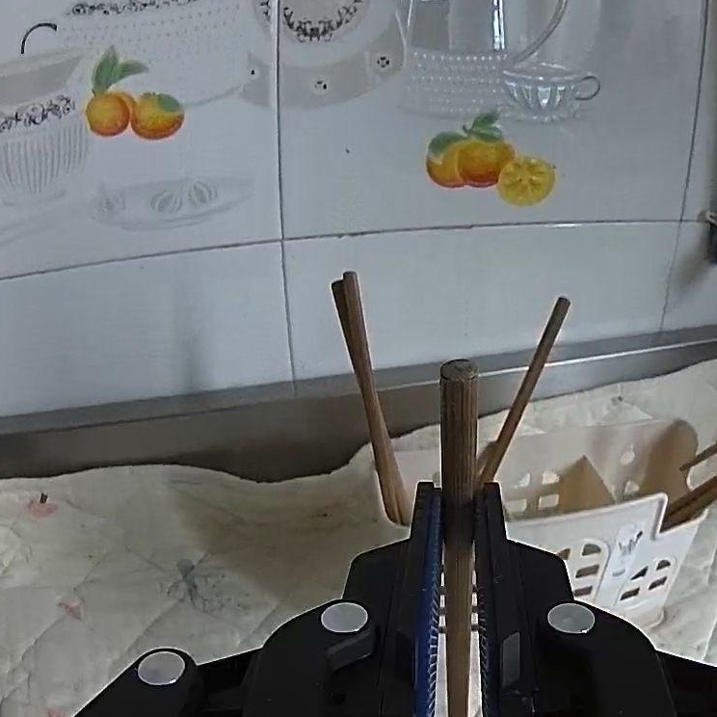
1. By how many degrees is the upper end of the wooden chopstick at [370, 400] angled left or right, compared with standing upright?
12 deg left.
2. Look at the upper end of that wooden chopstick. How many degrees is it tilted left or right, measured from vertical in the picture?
13 deg left.
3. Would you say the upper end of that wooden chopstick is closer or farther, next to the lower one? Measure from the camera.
Closer.
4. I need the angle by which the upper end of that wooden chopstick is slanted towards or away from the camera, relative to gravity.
20 deg away.
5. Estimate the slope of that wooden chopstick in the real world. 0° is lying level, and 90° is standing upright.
67 deg.
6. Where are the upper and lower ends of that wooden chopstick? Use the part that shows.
[342, 273] and [402, 526]
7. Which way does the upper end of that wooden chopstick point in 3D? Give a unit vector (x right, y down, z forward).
x=-0.22, y=-0.96, z=-0.16
